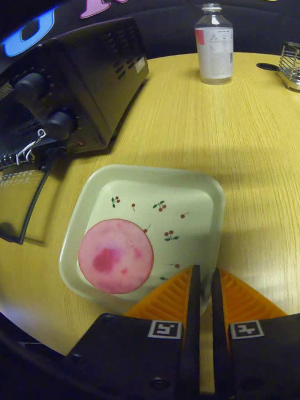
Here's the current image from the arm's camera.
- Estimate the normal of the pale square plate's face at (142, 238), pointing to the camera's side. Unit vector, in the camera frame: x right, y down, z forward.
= [-0.31, -0.39, -0.87]
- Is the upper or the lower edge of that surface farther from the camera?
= upper
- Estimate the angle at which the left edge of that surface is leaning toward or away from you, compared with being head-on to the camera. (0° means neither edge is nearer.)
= away by 21°
